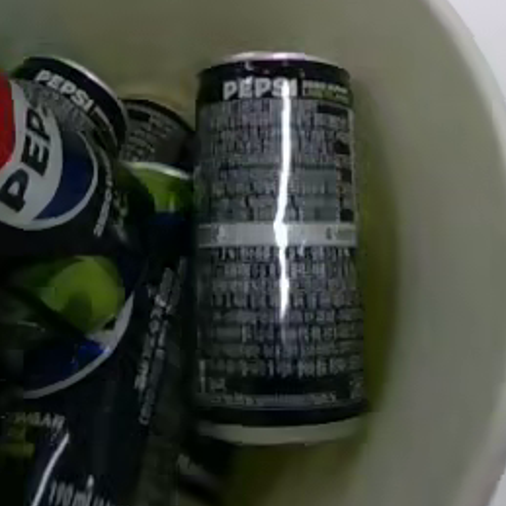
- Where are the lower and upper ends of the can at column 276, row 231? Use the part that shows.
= column 286, row 443 and column 268, row 52
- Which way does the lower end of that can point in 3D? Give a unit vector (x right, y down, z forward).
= (0.04, 1.00, -0.09)
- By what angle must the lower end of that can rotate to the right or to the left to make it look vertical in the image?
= Turn it 3° to the left
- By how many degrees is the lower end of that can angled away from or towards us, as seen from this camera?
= 7° towards us
